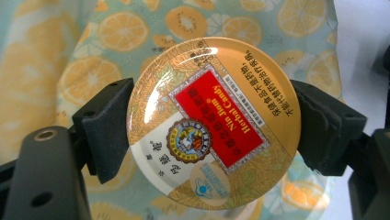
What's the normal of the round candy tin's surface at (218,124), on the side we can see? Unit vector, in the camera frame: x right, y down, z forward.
(-0.02, 0.00, -1.00)
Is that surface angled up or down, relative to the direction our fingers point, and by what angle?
up by 18°
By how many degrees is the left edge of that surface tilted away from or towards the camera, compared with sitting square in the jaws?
away by 1°
